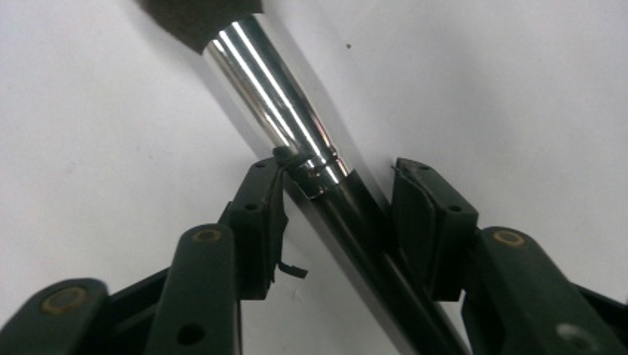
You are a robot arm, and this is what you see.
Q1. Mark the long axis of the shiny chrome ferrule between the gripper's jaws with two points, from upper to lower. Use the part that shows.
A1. [228, 26] and [330, 188]

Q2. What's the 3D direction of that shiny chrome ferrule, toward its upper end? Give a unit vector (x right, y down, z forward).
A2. (-0.53, -0.84, -0.09)

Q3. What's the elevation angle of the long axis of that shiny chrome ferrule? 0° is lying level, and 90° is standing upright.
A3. 2°

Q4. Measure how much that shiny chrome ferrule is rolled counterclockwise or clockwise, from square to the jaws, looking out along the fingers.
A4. 33° counterclockwise

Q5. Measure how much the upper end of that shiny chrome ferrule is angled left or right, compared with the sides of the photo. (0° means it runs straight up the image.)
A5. 32° left

